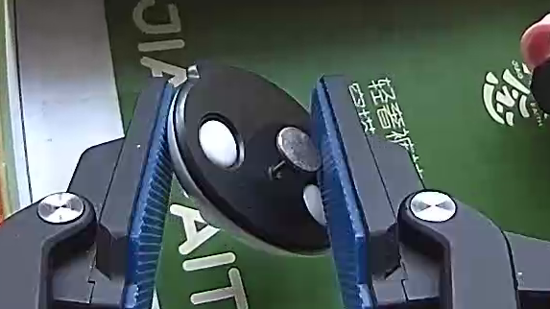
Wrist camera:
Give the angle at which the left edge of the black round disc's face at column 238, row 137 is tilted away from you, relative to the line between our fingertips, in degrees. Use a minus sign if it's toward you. -22
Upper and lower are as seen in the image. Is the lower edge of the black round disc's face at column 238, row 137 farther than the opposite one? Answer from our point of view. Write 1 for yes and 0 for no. 0
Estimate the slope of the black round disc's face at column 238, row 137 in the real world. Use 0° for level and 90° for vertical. 19°
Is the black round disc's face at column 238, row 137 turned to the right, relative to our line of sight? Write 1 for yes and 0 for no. 1
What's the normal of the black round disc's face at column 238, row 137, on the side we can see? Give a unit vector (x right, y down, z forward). x=0.43, y=-0.52, z=-0.74
